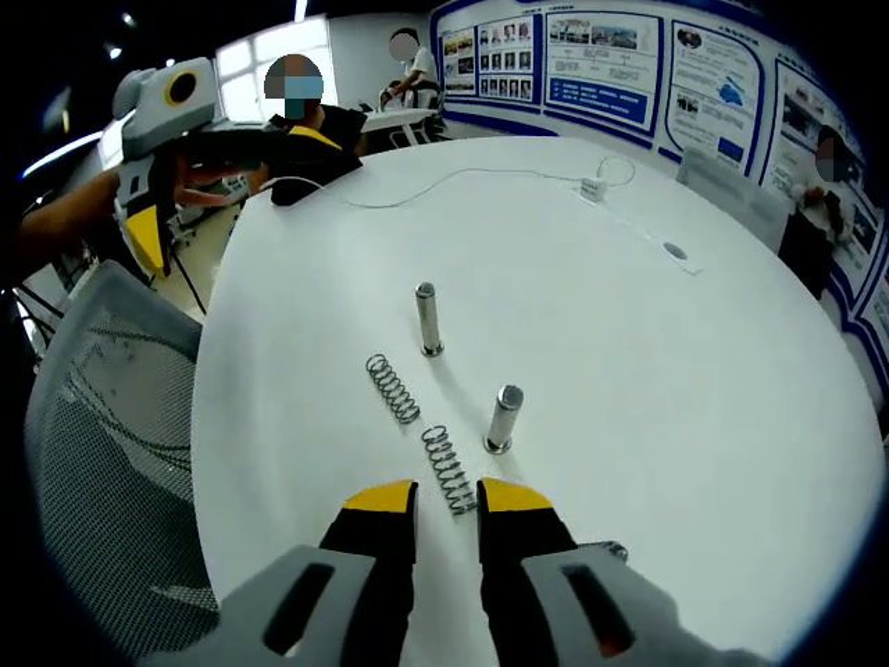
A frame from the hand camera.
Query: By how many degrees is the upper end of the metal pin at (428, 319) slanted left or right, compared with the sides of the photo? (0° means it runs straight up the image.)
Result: left by 7 deg
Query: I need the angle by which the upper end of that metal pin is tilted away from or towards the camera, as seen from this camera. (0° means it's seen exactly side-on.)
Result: towards by 47 deg
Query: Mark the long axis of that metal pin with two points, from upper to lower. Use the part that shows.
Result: (423, 282) and (433, 356)
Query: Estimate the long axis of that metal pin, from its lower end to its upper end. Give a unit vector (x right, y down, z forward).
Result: (-0.05, -0.66, -0.75)
